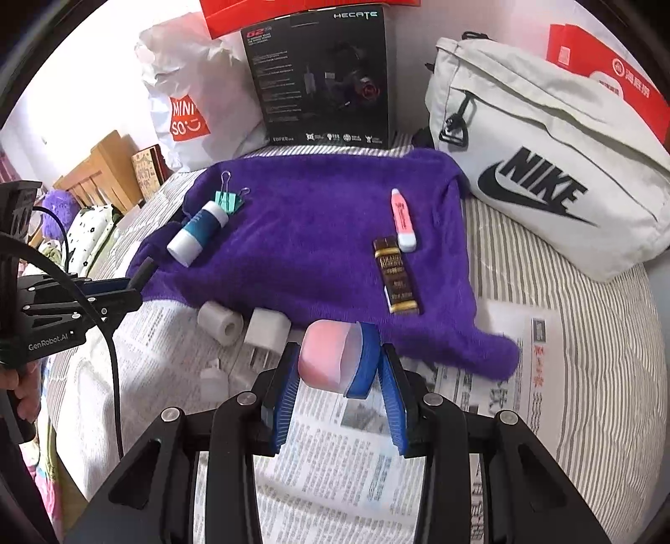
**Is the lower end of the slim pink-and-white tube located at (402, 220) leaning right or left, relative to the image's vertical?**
right

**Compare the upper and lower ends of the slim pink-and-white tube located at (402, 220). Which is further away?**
upper

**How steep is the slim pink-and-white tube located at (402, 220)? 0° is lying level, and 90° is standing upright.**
1 degree

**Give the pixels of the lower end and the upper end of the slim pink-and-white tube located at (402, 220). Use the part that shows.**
(409, 252) and (395, 188)

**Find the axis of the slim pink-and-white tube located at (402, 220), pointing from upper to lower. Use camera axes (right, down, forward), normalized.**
(-0.02, 0.80, -0.59)

